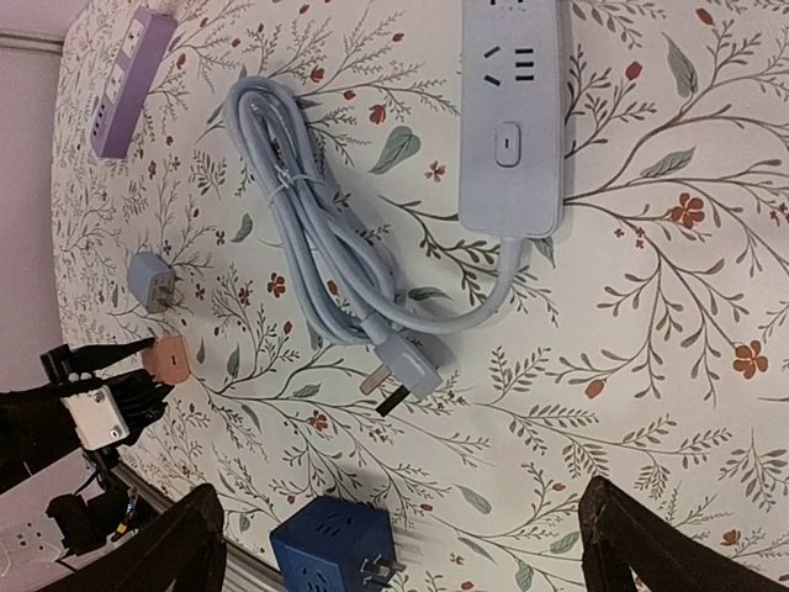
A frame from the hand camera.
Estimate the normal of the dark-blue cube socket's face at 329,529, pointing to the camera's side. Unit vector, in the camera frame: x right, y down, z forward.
[-0.10, -0.98, -0.16]

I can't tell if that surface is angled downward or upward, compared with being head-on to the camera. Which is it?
up

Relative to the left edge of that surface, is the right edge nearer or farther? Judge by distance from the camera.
nearer

